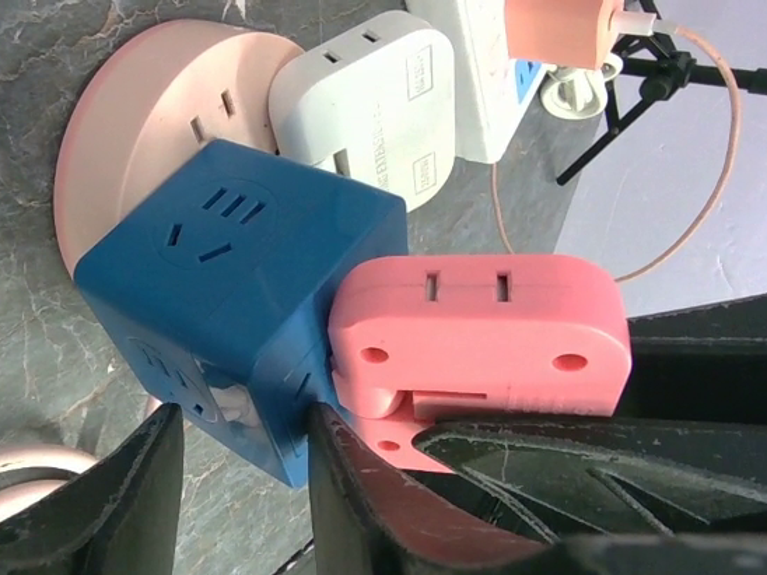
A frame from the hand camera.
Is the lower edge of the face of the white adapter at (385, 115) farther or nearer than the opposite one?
Farther.
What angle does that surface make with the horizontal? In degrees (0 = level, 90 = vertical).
20°.
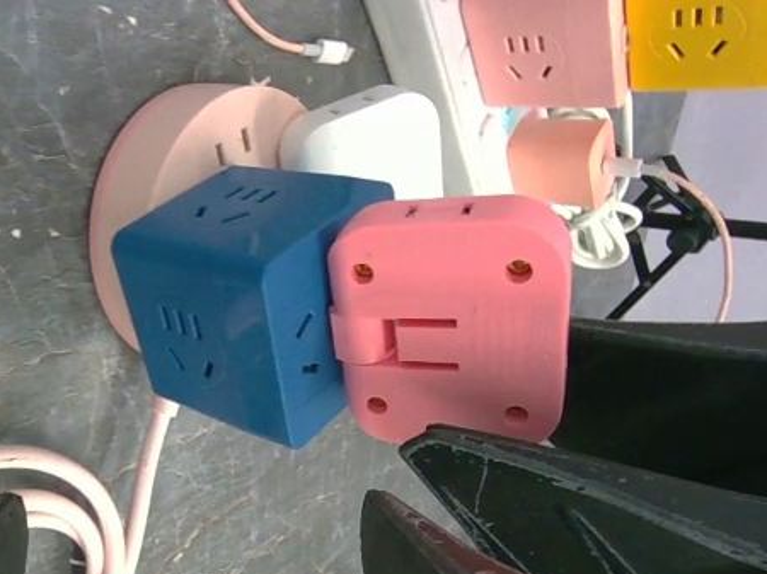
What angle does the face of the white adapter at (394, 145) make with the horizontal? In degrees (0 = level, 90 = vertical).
11°.
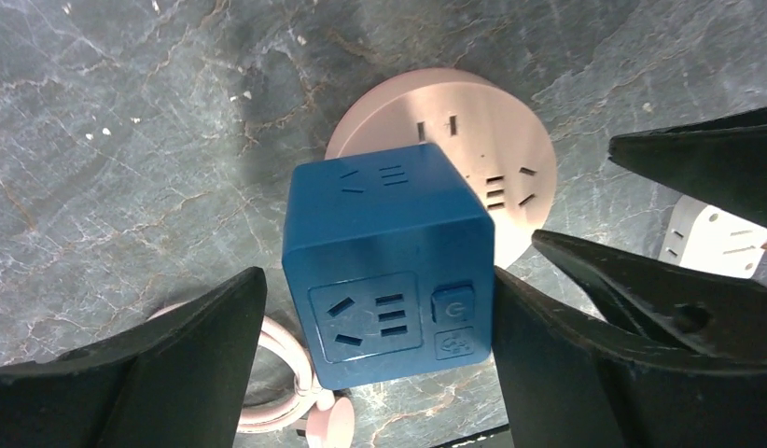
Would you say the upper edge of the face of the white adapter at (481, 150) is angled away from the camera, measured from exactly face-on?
No.
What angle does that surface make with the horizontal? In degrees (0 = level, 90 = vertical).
1°.
